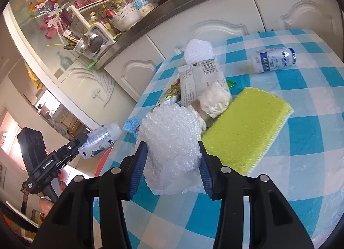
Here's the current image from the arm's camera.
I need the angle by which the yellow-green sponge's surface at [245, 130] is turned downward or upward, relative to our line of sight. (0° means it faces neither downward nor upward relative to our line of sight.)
28 degrees up
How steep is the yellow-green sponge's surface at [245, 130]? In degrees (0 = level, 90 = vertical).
2 degrees
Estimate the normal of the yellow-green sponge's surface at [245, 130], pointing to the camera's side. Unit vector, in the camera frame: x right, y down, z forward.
(-0.53, -0.51, -0.68)
